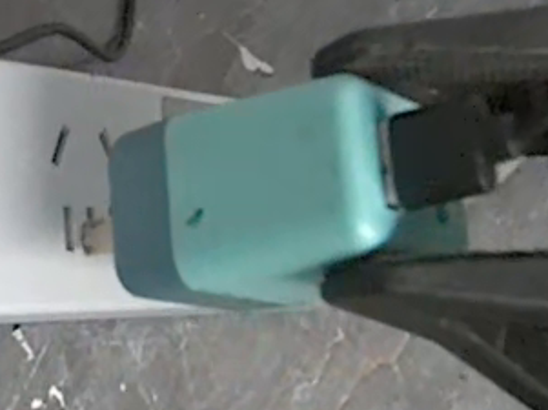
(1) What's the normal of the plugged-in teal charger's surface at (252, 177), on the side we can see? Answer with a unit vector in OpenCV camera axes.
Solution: [-0.37, -0.07, -0.92]
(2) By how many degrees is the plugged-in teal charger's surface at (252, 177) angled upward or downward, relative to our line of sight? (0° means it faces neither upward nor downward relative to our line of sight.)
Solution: 6° up
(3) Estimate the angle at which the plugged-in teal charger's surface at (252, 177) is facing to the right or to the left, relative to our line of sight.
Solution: 23° left
